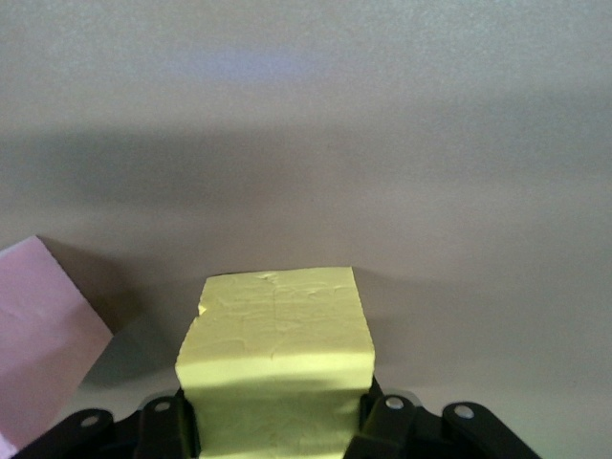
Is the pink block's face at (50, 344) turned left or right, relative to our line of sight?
right
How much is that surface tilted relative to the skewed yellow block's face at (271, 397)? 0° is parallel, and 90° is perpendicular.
87 deg
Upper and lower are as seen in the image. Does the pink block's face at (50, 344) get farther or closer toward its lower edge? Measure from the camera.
closer
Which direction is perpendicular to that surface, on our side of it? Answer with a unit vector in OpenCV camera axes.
x=0.89, y=-0.43, z=-0.14
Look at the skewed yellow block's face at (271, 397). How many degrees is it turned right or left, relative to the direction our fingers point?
right by 2 deg
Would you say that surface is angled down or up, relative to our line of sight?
down
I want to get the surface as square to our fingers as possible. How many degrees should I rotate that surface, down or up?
turn it up by 11 deg
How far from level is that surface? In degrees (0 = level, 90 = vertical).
6 deg
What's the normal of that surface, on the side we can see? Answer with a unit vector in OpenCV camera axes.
x=0.04, y=0.30, z=-0.95
